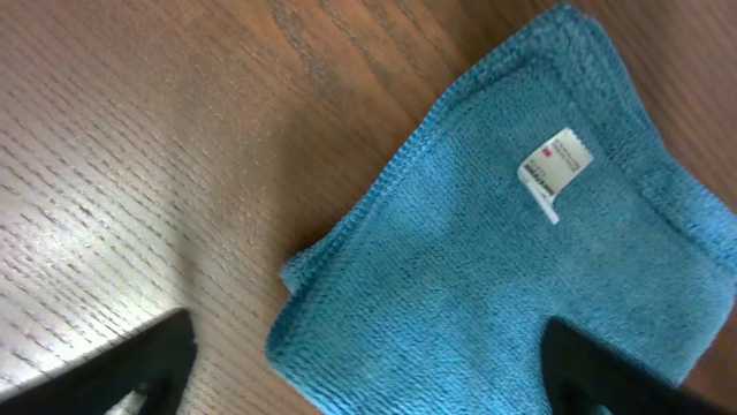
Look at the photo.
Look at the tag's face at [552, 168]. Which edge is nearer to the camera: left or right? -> The left edge.
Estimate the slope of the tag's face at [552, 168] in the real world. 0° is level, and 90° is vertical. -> 1 degree.
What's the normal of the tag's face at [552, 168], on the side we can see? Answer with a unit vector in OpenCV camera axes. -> (0.21, 0.03, -0.98)
